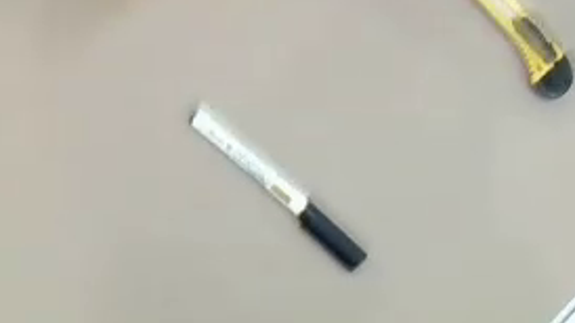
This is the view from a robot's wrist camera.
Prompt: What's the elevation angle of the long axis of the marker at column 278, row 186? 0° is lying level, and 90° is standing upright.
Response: 2°.

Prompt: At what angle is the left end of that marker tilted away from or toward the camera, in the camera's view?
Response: 1° toward.

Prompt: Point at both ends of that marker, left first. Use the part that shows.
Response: column 194, row 112 and column 359, row 263

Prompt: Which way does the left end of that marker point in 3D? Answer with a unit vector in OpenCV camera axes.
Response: x=-0.73, y=-0.68, z=0.00

